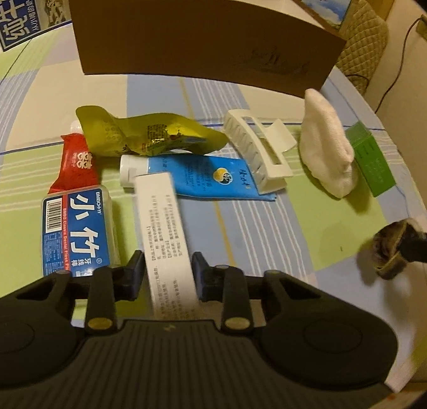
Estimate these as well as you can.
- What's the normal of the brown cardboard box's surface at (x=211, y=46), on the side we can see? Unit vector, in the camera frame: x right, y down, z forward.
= [0.06, 0.92, -0.40]
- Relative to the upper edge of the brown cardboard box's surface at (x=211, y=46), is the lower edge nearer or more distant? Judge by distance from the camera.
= more distant
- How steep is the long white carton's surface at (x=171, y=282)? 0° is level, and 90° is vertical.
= 2°
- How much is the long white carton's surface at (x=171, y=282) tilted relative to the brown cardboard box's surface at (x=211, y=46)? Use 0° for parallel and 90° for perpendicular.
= 89°
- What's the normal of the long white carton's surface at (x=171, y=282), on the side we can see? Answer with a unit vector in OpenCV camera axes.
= [0.18, -0.41, -0.89]
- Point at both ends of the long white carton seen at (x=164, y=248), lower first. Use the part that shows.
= (x=179, y=321) and (x=151, y=173)
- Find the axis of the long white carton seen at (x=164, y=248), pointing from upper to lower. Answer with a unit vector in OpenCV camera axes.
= [0.27, 0.86, -0.43]
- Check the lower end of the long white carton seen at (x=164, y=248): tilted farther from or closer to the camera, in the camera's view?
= closer
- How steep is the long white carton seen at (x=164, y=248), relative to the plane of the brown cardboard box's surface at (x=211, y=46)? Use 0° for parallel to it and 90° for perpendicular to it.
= 78°
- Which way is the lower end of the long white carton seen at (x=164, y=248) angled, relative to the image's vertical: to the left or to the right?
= right
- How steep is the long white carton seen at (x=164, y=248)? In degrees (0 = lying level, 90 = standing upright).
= 5°
